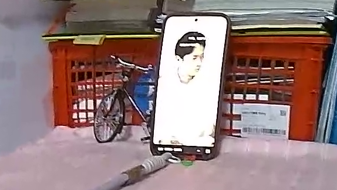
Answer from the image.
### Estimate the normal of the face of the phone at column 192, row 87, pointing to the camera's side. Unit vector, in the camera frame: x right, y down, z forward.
(-0.33, -0.08, -0.94)

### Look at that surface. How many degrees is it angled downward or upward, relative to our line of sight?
6° upward

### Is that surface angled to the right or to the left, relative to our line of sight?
to the left

